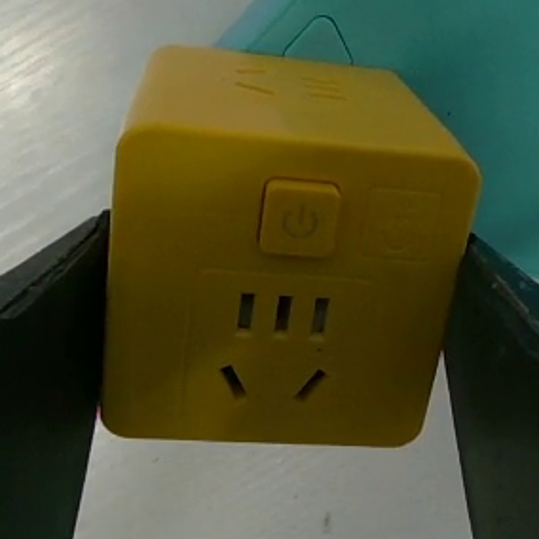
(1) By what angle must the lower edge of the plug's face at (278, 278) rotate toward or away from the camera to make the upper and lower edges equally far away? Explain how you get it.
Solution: Normal (right, down, forward): (0.02, 0.41, -0.91)
Result: Turn it toward the camera by 25°.
